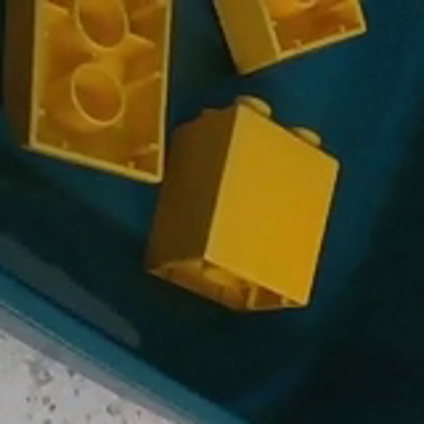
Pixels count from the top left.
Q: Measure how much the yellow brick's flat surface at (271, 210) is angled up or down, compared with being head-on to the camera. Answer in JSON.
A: {"direction": "up", "degrees": 9}
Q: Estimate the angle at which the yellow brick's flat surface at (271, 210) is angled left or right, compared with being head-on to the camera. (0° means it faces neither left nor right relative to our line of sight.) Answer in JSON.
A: {"direction": "right", "degrees": 35}
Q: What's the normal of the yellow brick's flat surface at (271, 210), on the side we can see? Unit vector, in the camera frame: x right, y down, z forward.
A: (0.52, -0.14, -0.84)
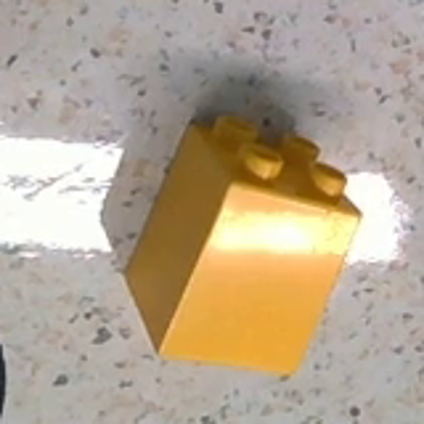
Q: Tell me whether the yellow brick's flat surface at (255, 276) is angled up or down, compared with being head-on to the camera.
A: Down.
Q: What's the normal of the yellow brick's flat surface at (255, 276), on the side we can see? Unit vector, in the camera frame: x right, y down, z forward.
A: (0.27, 0.45, -0.85)
